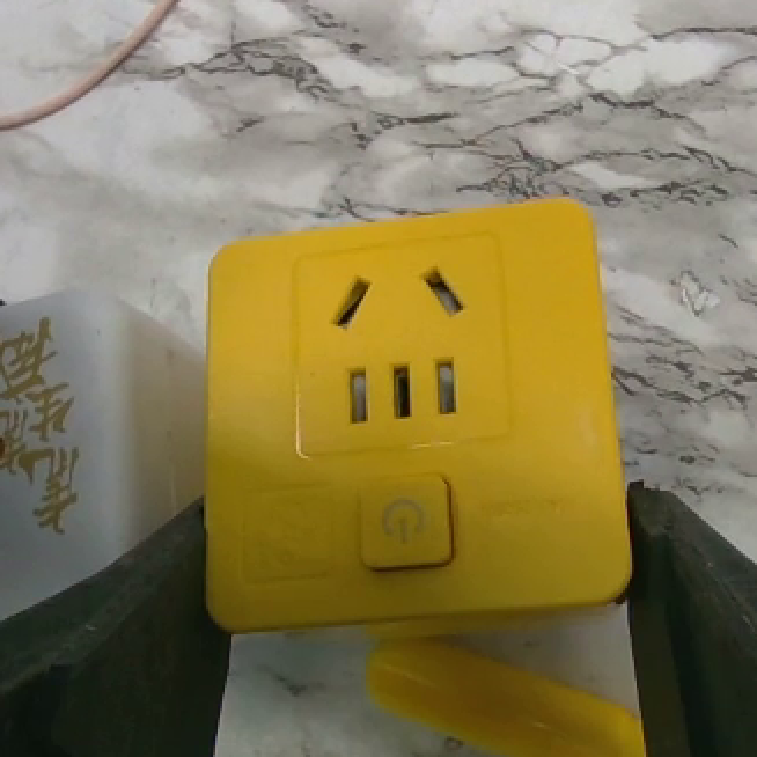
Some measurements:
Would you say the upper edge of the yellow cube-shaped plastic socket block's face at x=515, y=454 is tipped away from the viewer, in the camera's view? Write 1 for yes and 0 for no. 1
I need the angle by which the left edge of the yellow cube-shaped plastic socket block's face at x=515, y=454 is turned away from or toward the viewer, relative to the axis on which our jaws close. 7° away.
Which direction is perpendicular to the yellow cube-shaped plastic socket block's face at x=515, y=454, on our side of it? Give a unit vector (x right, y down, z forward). [-0.24, -0.29, -0.93]
